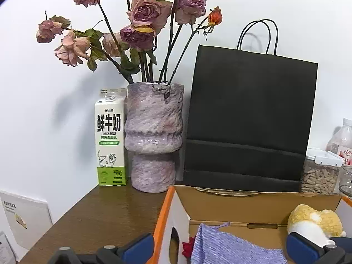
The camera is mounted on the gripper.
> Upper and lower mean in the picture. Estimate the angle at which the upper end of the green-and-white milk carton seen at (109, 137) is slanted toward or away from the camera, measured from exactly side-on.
toward the camera by 9 deg
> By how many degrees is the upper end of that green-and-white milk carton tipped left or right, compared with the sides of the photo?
left by 1 deg
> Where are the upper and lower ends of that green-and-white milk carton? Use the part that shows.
(111, 88) and (112, 186)
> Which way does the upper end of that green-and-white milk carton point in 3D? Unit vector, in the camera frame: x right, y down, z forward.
x=0.04, y=-0.99, z=-0.12
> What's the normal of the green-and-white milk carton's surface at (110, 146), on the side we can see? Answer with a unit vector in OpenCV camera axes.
x=0.05, y=0.14, z=-0.99
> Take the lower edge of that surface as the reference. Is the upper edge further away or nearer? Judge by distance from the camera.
nearer
